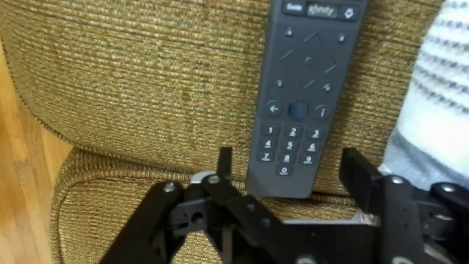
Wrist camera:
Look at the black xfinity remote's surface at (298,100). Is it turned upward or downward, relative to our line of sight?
Down.
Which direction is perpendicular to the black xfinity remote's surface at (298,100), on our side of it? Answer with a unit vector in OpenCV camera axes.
[-0.02, 0.49, -0.87]
